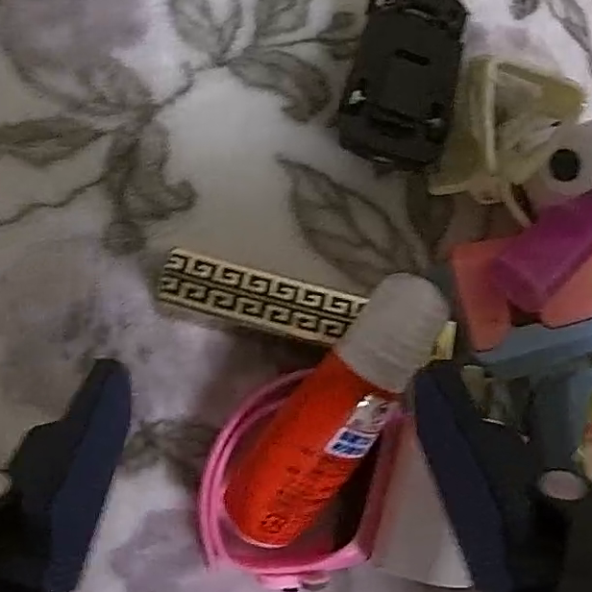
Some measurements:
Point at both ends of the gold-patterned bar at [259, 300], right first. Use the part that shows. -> [361, 326] and [158, 272]
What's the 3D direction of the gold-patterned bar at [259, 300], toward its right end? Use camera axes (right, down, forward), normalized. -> (0.96, 0.26, 0.13)
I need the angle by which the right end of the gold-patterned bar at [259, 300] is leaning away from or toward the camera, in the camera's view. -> away by 5°
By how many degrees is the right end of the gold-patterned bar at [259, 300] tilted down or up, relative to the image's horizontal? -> down by 15°
